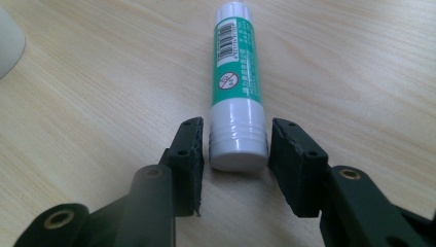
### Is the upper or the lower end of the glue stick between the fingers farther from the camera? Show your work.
Ends: upper column 232, row 2; lower column 240, row 171
Axis, lower to upper (right, down, forward): x=0.00, y=-0.89, z=0.46
Result: The upper end.

